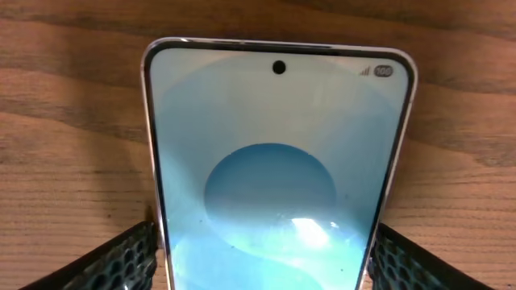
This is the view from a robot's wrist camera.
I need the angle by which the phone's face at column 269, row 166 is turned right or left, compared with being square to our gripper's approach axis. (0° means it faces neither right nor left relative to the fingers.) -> 0 deg
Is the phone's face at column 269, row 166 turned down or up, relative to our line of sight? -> down
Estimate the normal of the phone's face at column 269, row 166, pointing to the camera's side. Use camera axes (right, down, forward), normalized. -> (-0.01, 0.38, -0.93)
